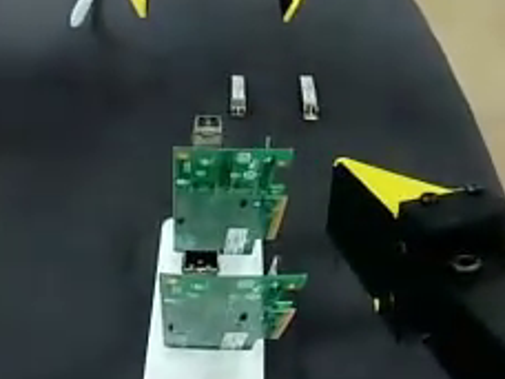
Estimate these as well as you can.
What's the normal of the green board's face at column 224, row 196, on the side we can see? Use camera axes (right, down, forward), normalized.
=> x=0.03, y=0.81, z=-0.58
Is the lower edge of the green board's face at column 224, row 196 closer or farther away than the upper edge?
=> farther away
